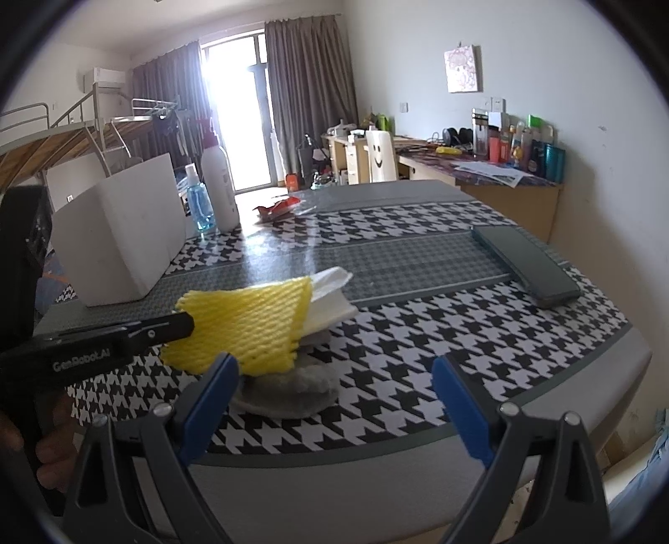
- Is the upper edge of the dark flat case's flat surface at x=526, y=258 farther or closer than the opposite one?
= Farther
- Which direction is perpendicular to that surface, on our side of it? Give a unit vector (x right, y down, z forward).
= [-0.09, -0.83, -0.55]
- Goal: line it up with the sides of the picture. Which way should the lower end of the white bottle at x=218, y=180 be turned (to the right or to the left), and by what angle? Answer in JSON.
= {"turn": "left", "degrees": 12}
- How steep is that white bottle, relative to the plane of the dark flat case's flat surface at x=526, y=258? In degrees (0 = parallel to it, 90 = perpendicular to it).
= 82°
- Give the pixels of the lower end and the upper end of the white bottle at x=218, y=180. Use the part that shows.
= x=230, y=232 and x=209, y=129
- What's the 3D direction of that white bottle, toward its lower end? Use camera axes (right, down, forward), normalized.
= [0.13, 0.90, 0.42]
